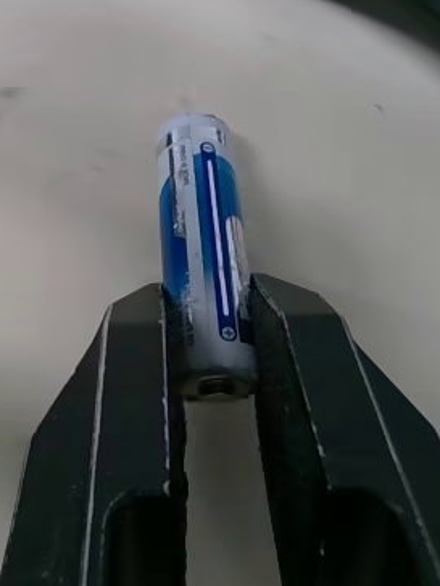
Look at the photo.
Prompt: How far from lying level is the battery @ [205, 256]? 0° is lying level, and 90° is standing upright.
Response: 11 degrees

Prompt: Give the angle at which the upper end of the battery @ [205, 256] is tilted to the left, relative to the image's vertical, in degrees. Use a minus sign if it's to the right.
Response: 4

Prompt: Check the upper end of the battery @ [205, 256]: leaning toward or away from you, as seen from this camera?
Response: away

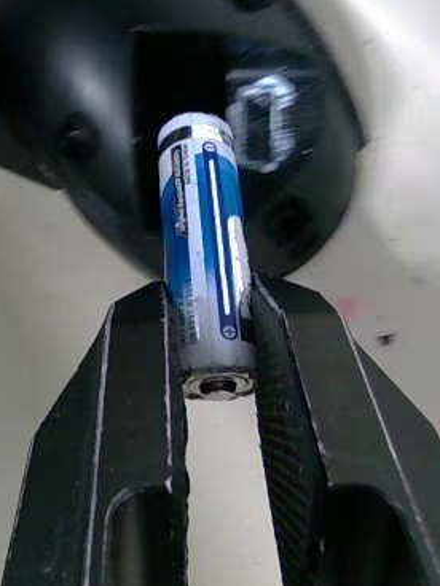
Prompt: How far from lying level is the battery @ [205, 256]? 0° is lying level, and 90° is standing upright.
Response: 28 degrees

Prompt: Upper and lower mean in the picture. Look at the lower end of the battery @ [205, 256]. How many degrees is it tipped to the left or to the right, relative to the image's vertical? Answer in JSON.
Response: {"direction": "right", "degrees": 6}

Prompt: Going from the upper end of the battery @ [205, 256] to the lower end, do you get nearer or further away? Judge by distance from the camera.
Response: nearer

